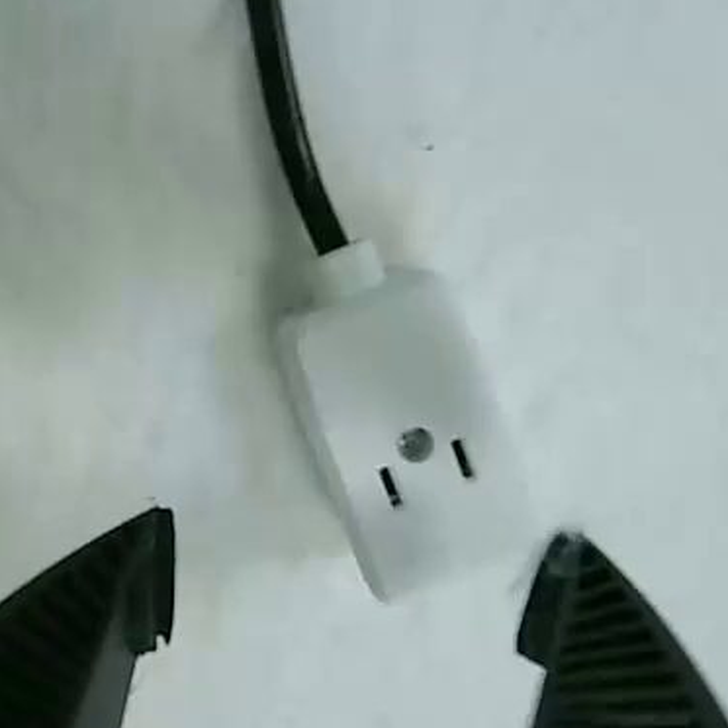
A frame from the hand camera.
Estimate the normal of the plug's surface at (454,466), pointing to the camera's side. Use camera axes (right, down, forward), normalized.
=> [0.20, 0.06, -0.98]
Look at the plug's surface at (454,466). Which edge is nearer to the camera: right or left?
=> the left edge
